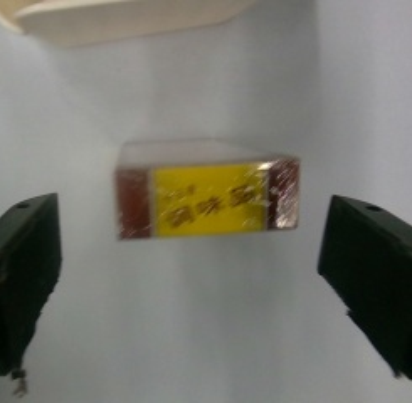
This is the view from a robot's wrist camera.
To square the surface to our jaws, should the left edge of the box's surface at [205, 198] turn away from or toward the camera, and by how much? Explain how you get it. Normal (right, down, forward): x=0.18, y=0.25, z=-0.95
Line between the fingertips: x=0.99, y=0.01, z=0.15
Result: Turn it away from the camera by 2 deg.
